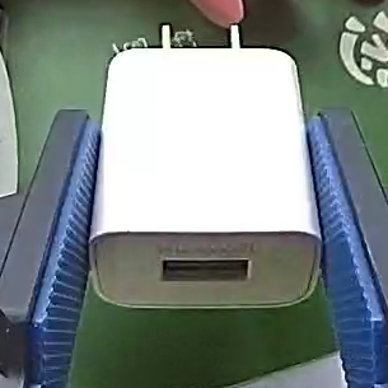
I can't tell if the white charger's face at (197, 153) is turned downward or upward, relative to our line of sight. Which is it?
upward
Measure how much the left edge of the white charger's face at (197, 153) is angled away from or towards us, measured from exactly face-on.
0 deg
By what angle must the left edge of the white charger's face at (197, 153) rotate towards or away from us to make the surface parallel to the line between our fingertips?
0 deg
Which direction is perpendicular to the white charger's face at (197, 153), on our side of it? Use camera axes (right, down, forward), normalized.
x=0.00, y=-0.54, z=-0.84
